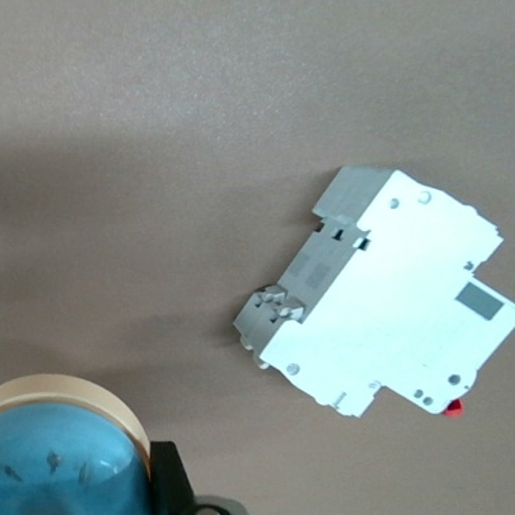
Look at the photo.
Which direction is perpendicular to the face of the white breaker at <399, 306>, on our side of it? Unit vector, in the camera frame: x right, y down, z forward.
(0.29, 0.21, -0.93)

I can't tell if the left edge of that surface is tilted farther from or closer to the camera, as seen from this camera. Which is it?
Closer

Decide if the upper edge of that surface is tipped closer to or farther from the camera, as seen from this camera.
Closer

